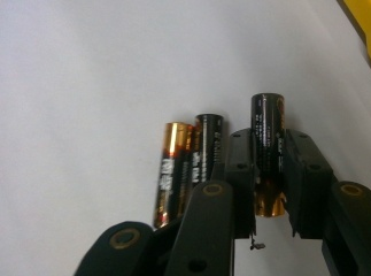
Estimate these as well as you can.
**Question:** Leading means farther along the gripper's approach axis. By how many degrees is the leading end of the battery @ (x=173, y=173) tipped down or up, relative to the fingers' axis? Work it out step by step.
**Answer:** Ends: upper (x=179, y=122); lower (x=167, y=227)
Axis, lower to upper (right, down, forward): [0.11, -0.99, 0.10]
Fingers: [0.21, -0.31, 0.93]
Result: Up by 65 degrees.

